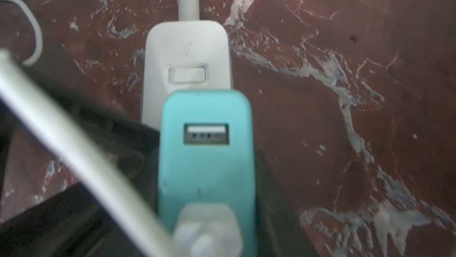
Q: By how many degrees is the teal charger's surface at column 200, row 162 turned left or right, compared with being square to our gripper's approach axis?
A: 0°
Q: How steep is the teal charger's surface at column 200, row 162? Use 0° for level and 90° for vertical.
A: 4°
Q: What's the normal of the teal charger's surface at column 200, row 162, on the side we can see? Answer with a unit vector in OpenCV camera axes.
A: x=0.08, y=0.06, z=-0.99
